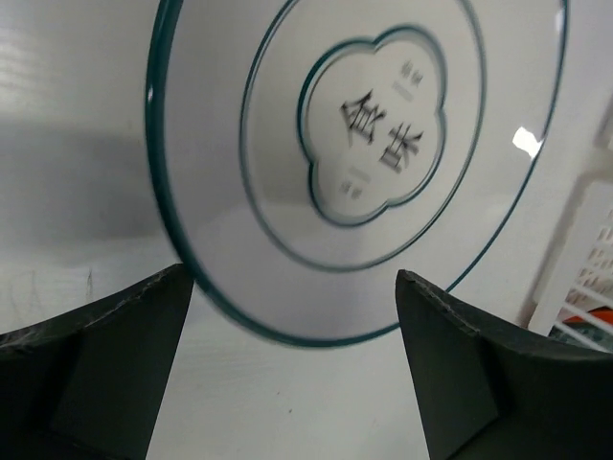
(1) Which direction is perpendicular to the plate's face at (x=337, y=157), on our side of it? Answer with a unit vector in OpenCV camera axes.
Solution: (0.48, 0.39, -0.78)
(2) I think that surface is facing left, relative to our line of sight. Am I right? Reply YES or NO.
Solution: NO
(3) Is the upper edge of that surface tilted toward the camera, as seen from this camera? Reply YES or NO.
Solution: YES
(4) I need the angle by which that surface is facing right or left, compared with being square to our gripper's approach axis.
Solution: 32 degrees right.
